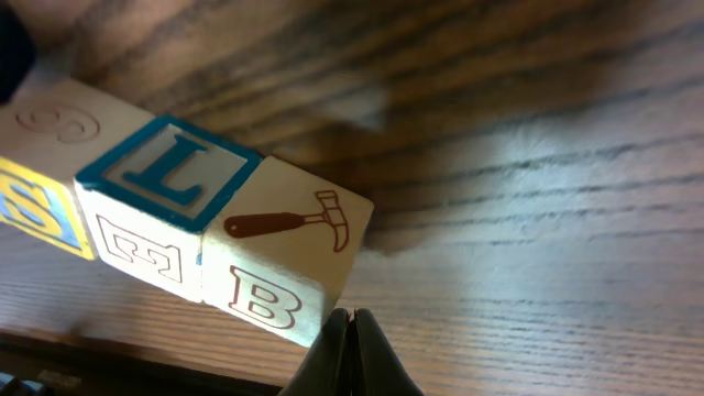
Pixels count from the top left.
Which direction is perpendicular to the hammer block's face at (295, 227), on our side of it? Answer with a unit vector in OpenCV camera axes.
(0.23, -0.62, -0.75)
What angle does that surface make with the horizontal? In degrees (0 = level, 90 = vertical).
84°.
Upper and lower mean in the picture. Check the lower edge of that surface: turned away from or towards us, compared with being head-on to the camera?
Towards.
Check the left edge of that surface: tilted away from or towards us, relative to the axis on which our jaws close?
Towards.
